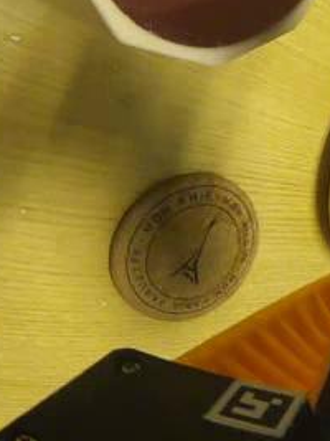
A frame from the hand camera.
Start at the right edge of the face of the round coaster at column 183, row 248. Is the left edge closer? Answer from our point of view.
Yes.
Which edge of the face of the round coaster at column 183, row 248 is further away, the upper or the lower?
Lower.
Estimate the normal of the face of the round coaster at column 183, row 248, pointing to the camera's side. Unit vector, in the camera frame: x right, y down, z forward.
x=0.53, y=0.36, z=-0.77
